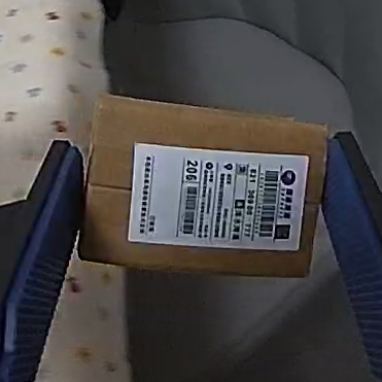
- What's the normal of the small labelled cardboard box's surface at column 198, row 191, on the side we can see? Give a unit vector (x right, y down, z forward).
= x=0.07, y=0.06, z=-1.00
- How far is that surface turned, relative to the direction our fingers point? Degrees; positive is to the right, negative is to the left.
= 5
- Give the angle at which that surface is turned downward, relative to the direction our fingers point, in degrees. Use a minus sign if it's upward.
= -30
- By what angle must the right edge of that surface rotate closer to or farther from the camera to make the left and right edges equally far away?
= turn it closer to the camera by 4°
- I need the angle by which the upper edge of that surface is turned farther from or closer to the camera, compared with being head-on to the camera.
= closer by 4°
